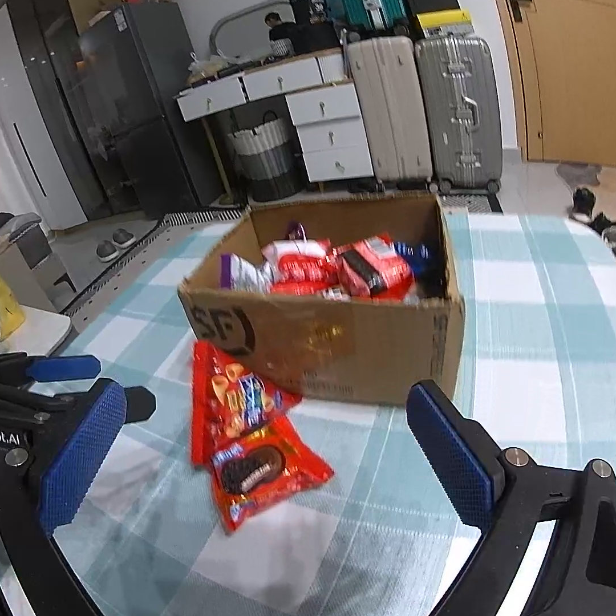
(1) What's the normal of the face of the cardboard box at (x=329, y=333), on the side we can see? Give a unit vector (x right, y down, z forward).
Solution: x=-0.30, y=0.63, z=-0.72
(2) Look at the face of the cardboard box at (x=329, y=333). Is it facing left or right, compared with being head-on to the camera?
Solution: left
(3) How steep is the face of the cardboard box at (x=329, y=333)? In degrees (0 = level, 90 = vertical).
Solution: 88 deg
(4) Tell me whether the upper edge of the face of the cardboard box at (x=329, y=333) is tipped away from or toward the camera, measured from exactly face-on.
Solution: toward the camera
